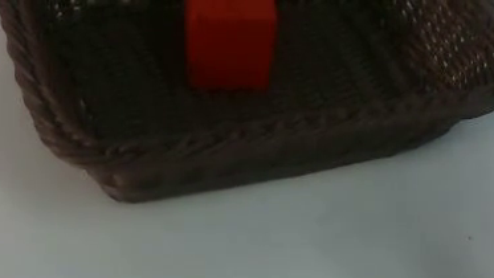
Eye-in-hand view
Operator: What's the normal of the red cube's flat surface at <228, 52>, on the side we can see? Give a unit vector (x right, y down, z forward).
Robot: x=0.08, y=0.72, z=-0.69
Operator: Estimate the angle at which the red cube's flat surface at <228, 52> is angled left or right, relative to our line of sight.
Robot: 5 degrees right
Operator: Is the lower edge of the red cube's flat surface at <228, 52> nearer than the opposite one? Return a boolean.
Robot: False
